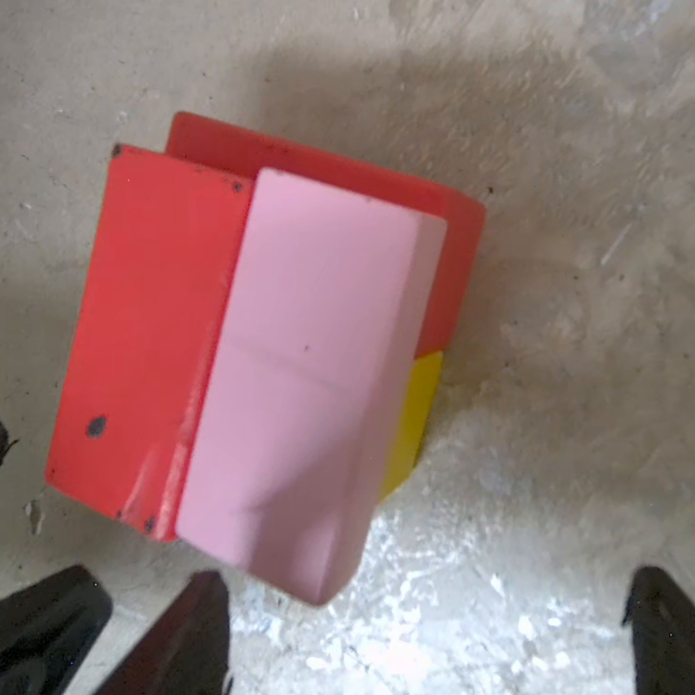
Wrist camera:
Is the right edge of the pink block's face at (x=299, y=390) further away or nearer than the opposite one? nearer
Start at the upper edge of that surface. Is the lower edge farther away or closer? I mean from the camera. farther away
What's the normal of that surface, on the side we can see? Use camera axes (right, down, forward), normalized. [-0.40, 0.11, -0.91]
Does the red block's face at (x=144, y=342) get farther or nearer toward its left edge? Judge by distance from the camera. farther
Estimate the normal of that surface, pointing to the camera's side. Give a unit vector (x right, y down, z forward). [-0.42, 0.09, -0.90]
